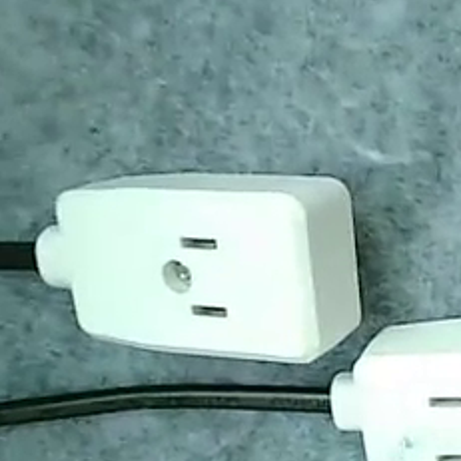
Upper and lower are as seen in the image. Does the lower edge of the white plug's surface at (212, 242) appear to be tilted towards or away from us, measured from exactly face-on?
Away.

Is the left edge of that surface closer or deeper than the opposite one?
Deeper.

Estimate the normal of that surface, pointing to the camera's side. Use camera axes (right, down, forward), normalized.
[-0.52, 0.24, -0.82]

